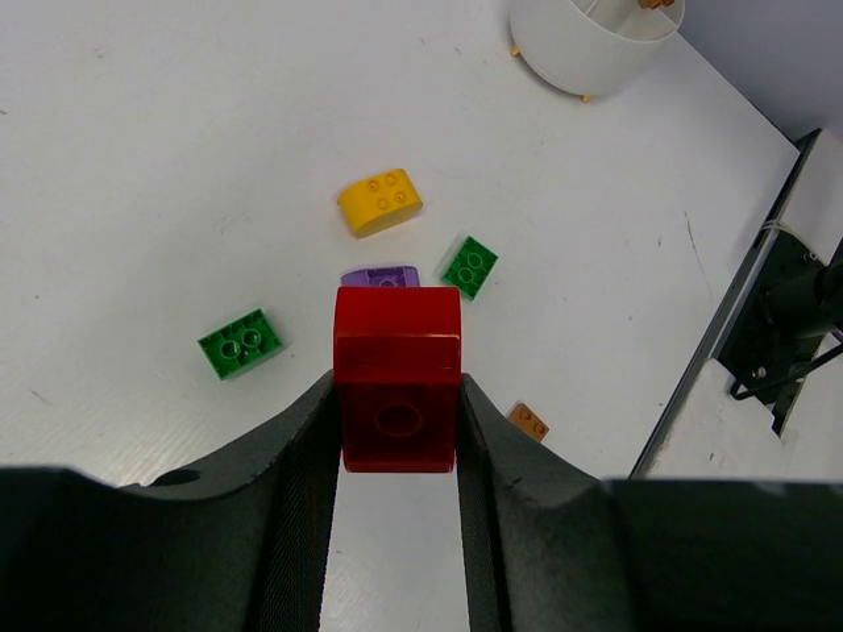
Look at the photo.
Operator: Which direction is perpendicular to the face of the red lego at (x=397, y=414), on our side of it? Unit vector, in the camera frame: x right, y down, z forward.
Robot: x=0.01, y=0.57, z=-0.82
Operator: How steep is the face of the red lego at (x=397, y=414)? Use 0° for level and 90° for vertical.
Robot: 53 degrees
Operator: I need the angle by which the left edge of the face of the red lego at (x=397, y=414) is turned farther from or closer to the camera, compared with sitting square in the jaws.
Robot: Closer by 1 degree
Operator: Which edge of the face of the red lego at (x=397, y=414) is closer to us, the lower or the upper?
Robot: Upper
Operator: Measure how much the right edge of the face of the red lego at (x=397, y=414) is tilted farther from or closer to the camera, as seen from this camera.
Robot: Closer by 2 degrees
